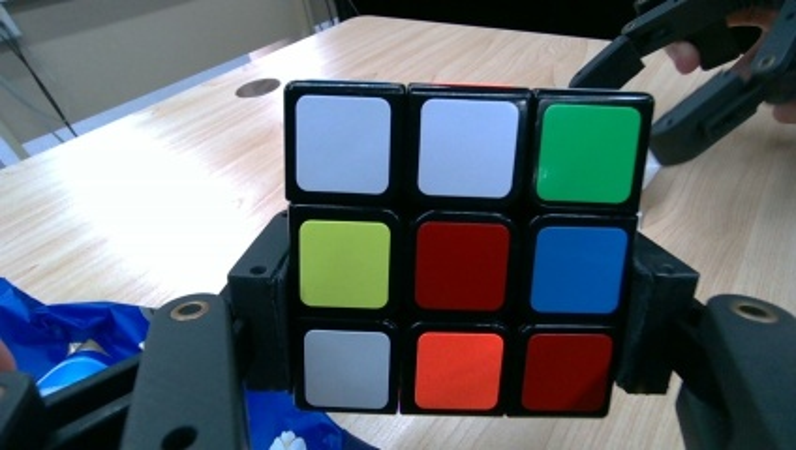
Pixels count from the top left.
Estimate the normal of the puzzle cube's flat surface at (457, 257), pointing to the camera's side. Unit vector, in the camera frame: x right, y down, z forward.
(-0.04, 0.18, -0.98)
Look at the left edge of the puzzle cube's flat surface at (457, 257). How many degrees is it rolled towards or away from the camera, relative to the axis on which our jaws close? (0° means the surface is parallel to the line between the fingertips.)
2 degrees away
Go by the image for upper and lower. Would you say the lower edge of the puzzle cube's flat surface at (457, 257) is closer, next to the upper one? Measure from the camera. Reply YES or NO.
NO
